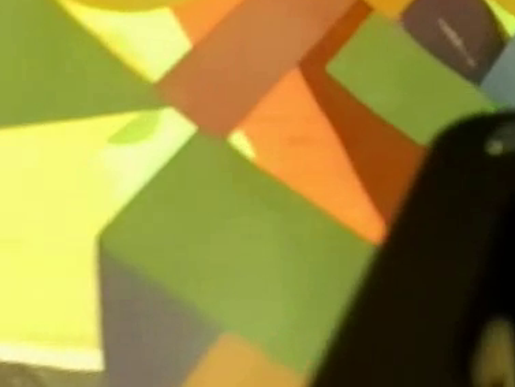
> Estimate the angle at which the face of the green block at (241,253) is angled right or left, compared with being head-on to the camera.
right by 15°
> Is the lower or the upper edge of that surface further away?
upper
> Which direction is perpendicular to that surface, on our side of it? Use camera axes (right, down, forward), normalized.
[0.27, -0.23, -0.94]
